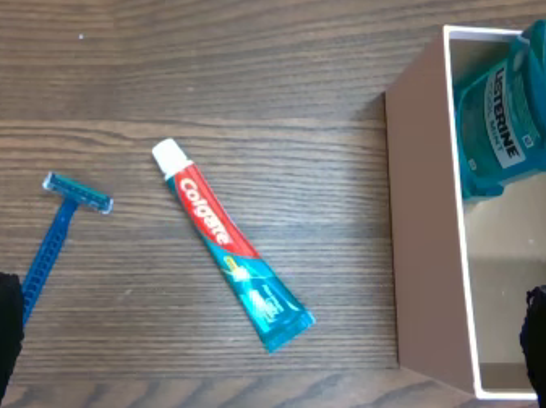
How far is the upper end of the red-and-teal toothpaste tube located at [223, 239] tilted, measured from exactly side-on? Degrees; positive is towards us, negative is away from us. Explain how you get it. Ends: upper [158, 143]; lower [291, 340]
Axis, lower to upper (right, down, forward): [-0.57, -0.82, -0.05]
Result: 3
